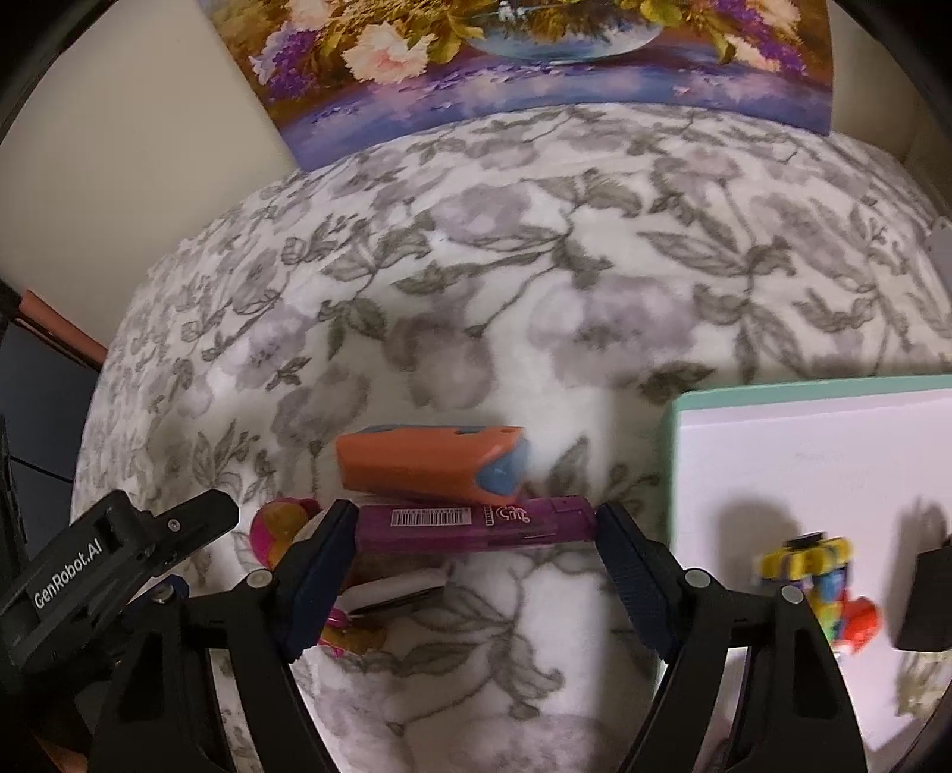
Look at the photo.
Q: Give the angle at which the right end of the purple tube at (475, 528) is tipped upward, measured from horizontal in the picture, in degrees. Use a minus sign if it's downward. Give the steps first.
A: Ends: right (594, 519); left (355, 529)
Result: 2
